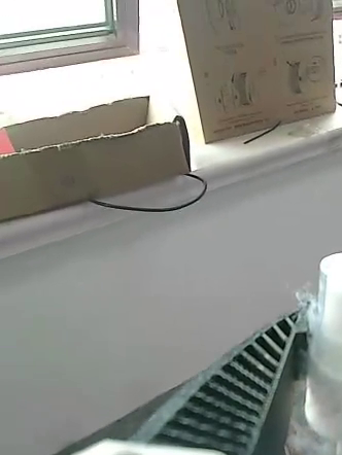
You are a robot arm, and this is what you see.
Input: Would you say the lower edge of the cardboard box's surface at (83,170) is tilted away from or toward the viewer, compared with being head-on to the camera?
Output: away
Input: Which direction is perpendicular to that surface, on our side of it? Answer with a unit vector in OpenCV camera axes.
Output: [0.18, 0.52, -0.83]
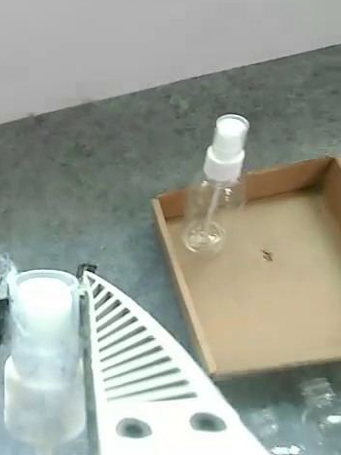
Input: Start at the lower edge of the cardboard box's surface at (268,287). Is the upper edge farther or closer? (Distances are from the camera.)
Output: farther
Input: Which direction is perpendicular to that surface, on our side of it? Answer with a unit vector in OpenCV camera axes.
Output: [0.04, -0.46, -0.88]
